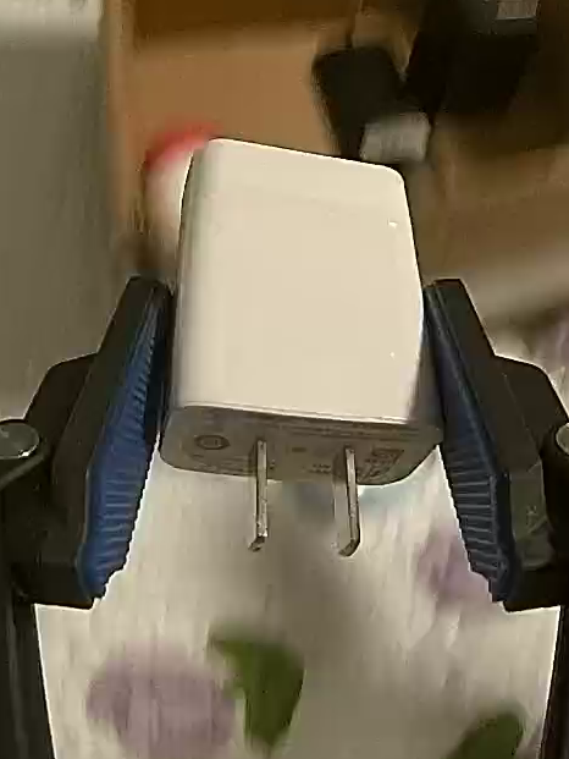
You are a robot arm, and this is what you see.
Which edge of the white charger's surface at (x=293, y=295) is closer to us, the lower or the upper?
The lower edge
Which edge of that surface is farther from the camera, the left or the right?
The right edge
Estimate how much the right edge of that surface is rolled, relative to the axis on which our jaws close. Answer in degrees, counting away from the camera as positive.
11
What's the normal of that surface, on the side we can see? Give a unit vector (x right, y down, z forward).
[0.20, -0.45, -0.87]
